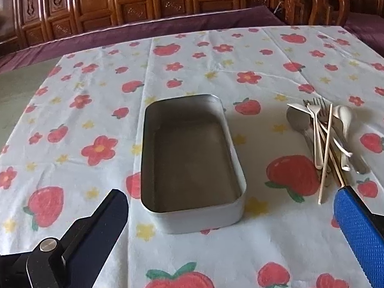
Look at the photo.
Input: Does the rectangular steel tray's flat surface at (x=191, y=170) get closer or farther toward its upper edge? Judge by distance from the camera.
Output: farther
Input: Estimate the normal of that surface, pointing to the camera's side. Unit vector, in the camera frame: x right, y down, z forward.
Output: [-0.11, -0.70, -0.71]
